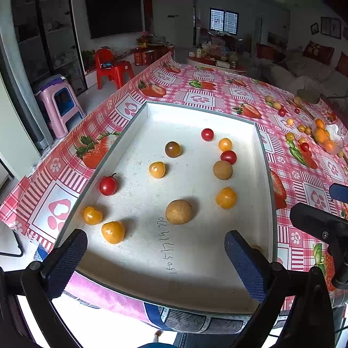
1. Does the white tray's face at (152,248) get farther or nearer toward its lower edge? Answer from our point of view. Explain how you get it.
Normal (right, down, forward): [0.06, -0.64, -0.77]
Result: Nearer
